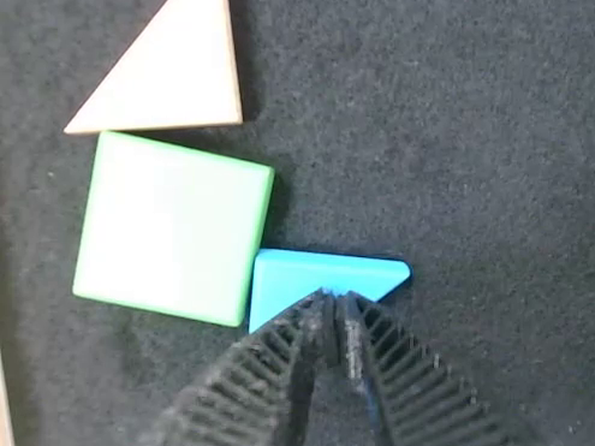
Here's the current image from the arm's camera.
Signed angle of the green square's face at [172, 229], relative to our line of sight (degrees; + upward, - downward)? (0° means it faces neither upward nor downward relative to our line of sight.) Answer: -5
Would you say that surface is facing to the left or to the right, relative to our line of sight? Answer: Left.
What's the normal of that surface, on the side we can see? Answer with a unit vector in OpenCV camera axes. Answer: (-0.15, 0.06, -0.99)
